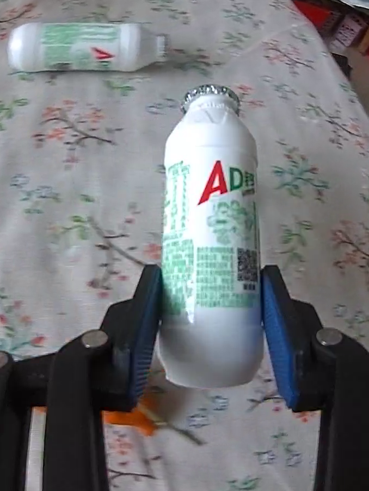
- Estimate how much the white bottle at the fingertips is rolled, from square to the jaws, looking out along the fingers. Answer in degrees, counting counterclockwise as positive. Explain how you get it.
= Ends: upper (207, 85); lower (211, 388)
Axis, lower to upper (right, down, forward): (0.01, -0.98, 0.22)
Fingers: (0.06, -0.41, 0.91)
Result: 1
